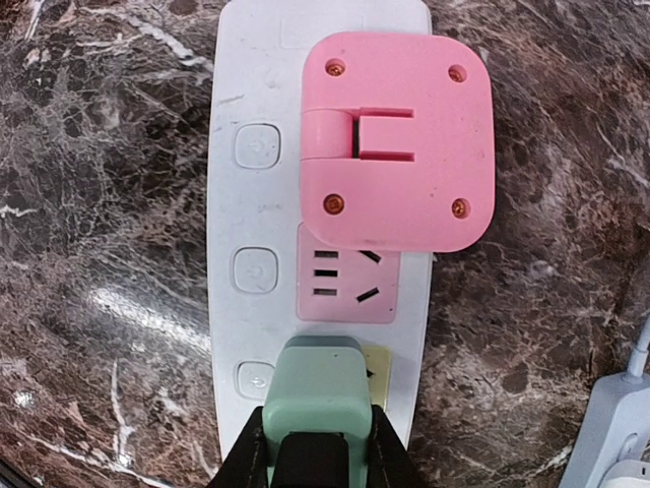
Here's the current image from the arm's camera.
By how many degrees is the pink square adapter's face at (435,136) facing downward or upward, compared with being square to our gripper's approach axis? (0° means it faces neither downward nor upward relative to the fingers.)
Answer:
Up by 18 degrees.
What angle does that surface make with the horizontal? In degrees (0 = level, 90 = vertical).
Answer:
2 degrees.
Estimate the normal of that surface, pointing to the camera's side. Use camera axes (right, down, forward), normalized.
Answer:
x=-0.02, y=0.13, z=-0.99
